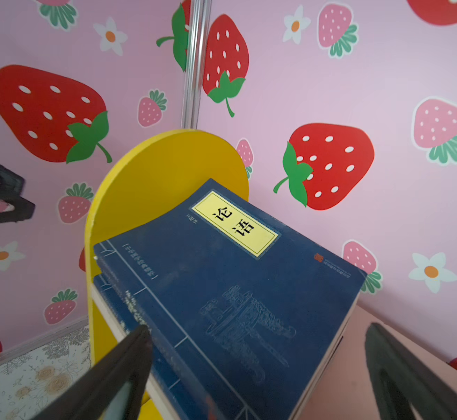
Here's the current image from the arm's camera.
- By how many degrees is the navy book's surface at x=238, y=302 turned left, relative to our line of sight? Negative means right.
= 1
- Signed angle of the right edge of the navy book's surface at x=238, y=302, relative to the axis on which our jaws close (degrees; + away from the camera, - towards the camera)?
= 2
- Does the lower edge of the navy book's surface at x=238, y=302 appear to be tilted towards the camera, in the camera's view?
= yep
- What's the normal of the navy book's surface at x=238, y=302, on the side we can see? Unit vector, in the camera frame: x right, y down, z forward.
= [-0.04, -0.76, -0.64]
